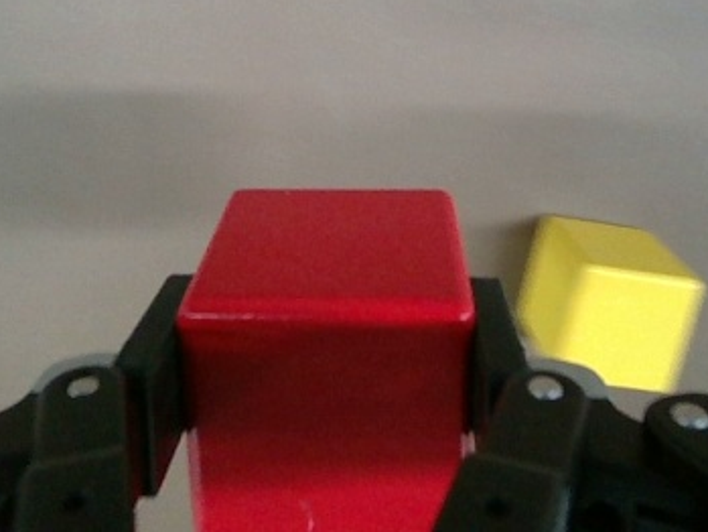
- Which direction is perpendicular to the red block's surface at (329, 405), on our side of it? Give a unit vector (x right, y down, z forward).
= (-0.05, 0.51, -0.86)
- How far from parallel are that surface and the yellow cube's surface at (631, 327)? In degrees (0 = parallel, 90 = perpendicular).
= 9 degrees
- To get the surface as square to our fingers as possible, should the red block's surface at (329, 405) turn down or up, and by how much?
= turn it up by 11 degrees
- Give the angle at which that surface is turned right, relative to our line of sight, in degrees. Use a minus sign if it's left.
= -6
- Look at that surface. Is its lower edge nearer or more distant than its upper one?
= more distant
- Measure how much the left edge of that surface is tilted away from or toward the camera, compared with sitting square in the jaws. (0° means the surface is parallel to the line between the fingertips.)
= away by 1 degree
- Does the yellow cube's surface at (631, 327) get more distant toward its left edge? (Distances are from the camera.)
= no
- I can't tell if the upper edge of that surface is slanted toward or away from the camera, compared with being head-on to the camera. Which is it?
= toward
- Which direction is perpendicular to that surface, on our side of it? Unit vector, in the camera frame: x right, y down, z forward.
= (0.07, 0.42, -0.90)
